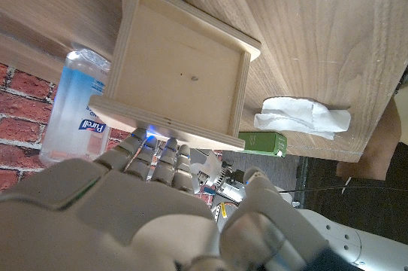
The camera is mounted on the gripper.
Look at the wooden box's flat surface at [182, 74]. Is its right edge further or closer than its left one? Further
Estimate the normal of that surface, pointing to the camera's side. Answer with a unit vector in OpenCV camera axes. x=0.52, y=-0.06, z=-0.85
